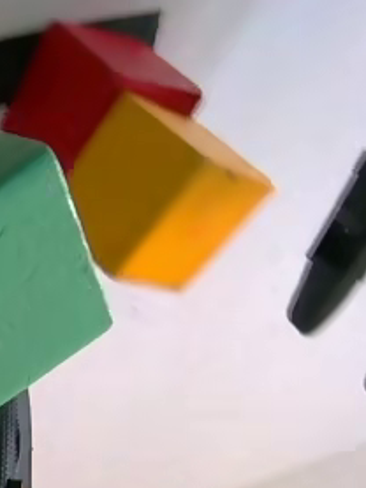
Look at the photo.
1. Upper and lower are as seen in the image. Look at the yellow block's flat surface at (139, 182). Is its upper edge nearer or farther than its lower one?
farther
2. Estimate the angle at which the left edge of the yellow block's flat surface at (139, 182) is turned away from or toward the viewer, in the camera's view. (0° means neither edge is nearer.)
36 degrees away from the viewer
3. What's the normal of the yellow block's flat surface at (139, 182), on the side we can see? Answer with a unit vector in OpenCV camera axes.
x=-0.53, y=-0.11, z=-0.84
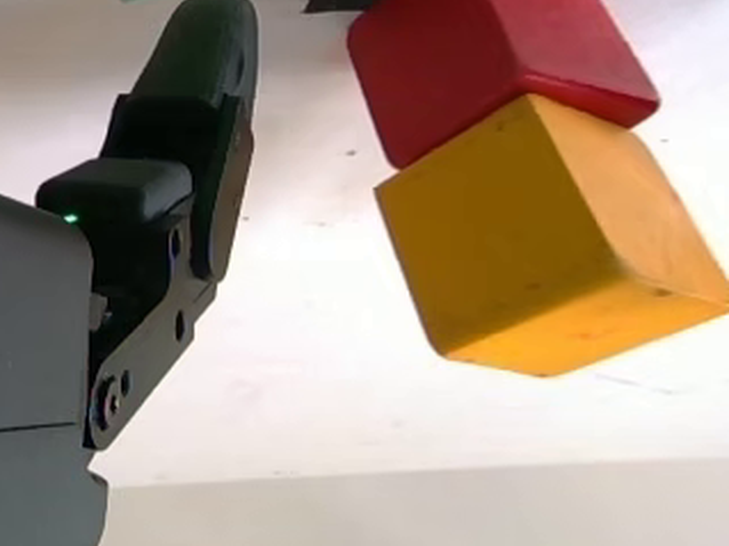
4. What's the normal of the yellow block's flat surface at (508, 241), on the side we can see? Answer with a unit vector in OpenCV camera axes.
x=-0.68, y=-0.06, z=-0.73
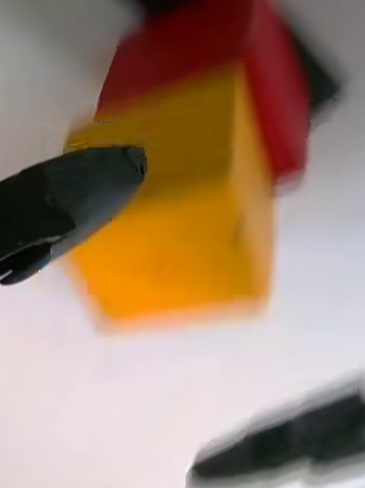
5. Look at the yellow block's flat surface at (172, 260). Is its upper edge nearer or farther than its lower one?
nearer
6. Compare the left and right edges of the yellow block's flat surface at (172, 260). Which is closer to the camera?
the right edge
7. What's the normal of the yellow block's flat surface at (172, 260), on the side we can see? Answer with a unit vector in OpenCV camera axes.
x=-0.10, y=0.68, z=-0.73
